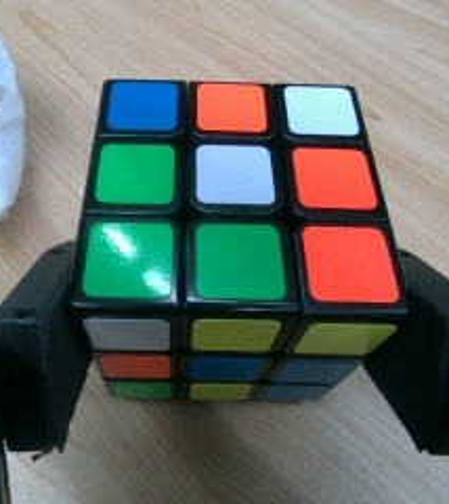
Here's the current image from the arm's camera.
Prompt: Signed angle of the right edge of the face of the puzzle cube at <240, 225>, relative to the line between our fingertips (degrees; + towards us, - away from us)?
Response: 0

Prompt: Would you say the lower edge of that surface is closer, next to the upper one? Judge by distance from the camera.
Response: yes

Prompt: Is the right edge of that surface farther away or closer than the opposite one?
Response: farther away

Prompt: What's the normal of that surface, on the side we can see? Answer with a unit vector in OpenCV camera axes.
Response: [0.10, -0.48, -0.87]

